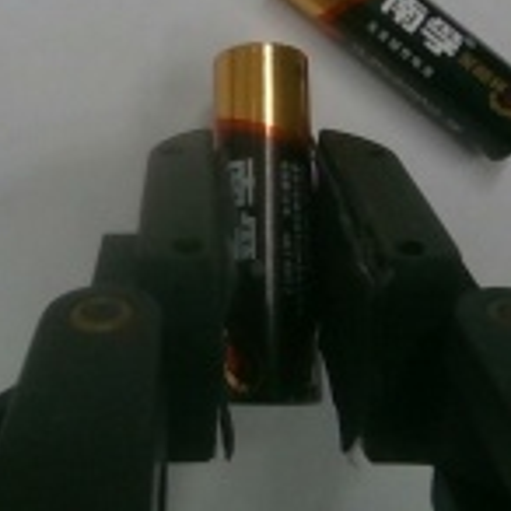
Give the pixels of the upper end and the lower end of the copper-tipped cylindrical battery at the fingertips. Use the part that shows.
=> column 260, row 43 and column 276, row 401
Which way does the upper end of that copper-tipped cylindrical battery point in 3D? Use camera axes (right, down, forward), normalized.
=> x=-0.03, y=-1.00, z=0.07
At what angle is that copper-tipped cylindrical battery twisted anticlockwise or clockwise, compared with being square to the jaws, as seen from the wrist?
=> Anticlockwise by 2°
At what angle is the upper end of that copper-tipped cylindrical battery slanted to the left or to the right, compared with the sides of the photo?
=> To the left by 2°
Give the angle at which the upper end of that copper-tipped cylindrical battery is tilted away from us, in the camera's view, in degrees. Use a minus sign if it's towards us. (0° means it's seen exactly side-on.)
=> 7
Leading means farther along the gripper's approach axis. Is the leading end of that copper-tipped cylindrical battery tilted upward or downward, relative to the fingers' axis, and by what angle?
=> Upward by 59°
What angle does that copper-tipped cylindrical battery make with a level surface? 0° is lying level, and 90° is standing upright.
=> 3°
